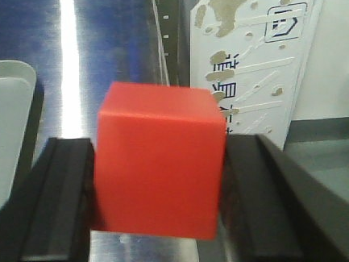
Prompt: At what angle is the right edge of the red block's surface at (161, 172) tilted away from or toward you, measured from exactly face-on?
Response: Away from me by 2 deg

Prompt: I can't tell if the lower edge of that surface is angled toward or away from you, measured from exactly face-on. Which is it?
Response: Away from me

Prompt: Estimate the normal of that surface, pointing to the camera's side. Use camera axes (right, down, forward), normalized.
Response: (0.06, 0.37, -0.93)

